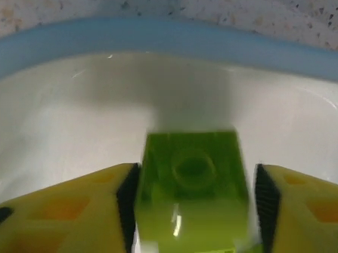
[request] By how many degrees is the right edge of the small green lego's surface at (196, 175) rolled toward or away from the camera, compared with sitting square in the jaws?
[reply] 2° away.
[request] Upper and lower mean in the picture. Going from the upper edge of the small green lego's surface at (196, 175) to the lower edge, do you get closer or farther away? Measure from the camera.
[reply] Closer.
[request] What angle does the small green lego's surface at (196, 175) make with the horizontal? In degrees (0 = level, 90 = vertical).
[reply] 59°.
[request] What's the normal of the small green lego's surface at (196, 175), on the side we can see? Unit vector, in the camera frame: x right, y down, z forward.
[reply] x=-0.04, y=-0.60, z=-0.80
